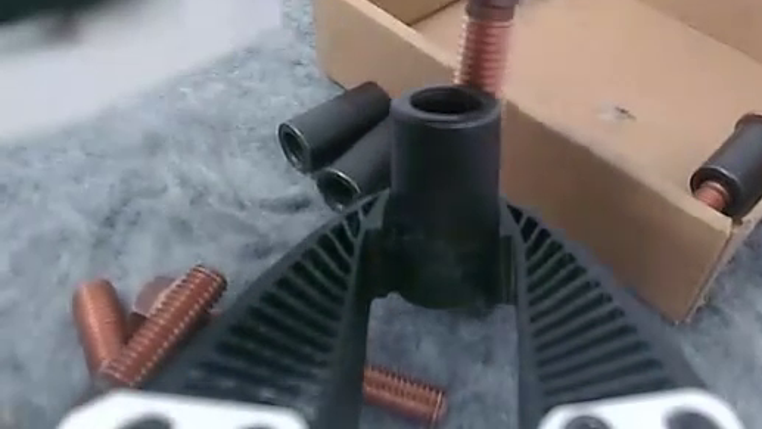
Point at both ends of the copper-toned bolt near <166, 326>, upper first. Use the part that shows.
<214, 269> and <115, 389>
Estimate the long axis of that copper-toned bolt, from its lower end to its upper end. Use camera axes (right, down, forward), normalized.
(0.46, -0.71, 0.53)
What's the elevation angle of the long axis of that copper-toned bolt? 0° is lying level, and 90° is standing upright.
3 degrees.
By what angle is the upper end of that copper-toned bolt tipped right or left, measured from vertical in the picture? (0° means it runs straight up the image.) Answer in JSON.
{"direction": "right", "degrees": 40}
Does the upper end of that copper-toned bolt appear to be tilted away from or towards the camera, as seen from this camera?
Away.
